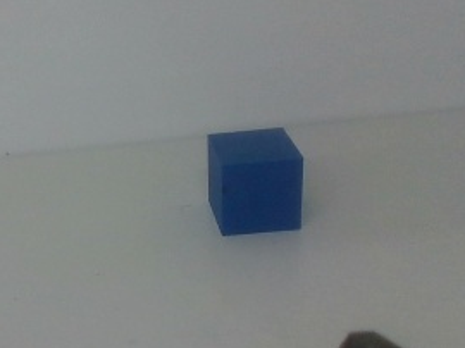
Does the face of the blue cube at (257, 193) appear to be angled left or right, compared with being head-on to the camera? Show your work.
Normal (right, down, forward): x=0.17, y=0.45, z=-0.88
Result: right
